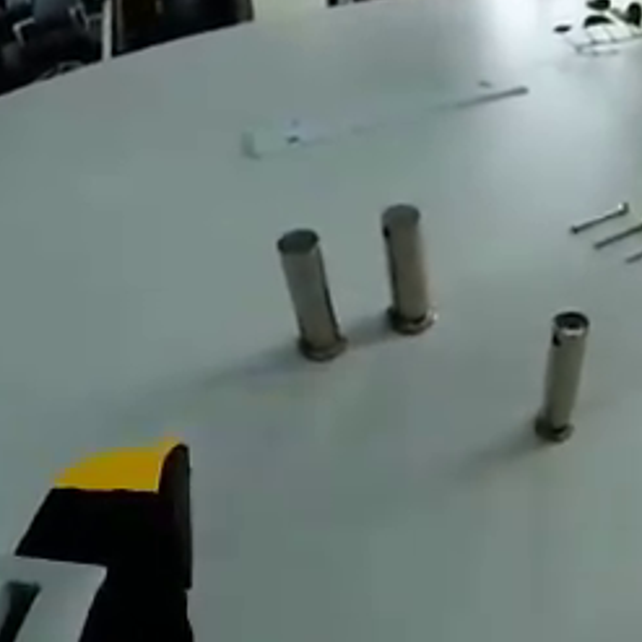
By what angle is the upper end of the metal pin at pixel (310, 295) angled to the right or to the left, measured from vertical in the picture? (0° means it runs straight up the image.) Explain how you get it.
Ends: upper (295, 229); lower (326, 360)
Result: Left by 13 degrees

